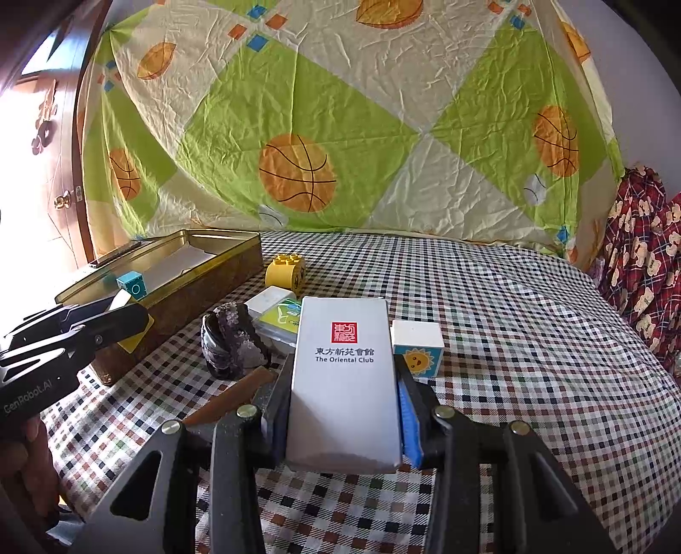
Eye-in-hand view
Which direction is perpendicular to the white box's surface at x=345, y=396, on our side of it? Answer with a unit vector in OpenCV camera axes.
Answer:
x=-0.01, y=-0.71, z=-0.71
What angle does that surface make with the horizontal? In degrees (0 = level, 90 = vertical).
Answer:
20 degrees
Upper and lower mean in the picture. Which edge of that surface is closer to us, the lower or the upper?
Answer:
lower
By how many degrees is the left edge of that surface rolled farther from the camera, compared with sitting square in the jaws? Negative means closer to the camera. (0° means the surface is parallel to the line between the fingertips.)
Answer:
0
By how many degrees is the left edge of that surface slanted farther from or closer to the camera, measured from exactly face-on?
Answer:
0 degrees
